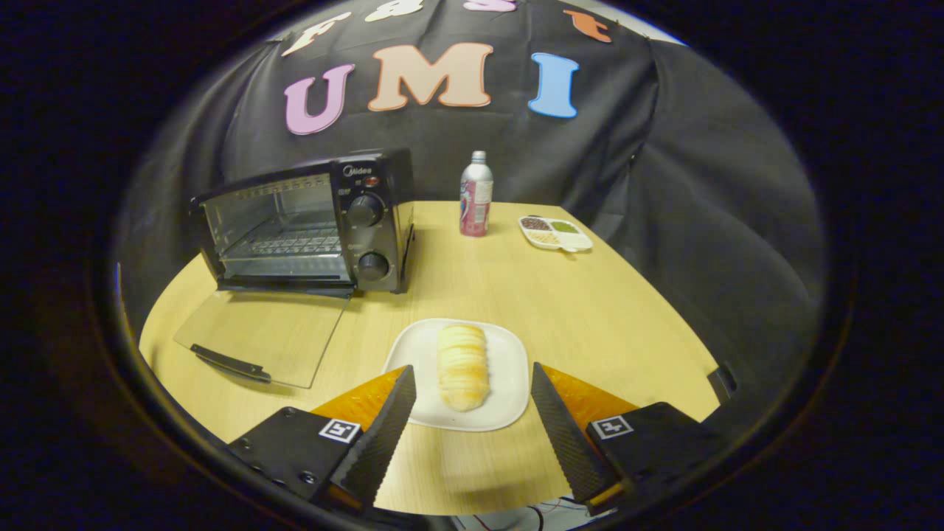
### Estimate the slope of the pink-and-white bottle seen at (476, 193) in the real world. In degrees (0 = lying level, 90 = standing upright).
82°

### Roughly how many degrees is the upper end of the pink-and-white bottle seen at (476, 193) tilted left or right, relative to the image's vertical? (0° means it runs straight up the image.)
3° right

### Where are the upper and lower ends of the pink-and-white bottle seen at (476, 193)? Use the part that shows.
(478, 150) and (473, 236)

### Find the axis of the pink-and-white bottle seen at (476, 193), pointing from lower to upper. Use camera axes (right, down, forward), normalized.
[0.04, -0.89, -0.45]

